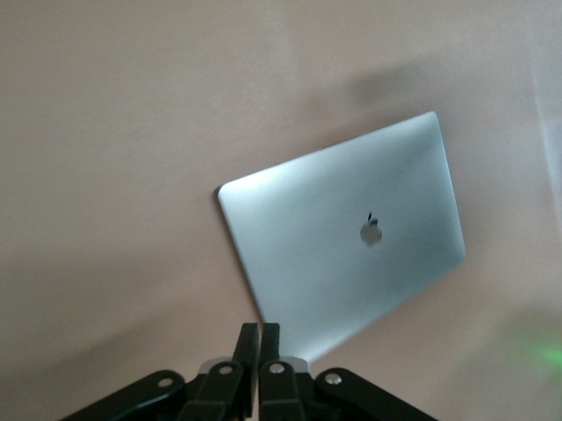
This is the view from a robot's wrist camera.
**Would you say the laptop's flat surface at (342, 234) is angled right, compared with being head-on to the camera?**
yes

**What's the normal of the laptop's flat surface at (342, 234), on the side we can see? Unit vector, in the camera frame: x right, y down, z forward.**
(0.44, 0.04, -0.90)

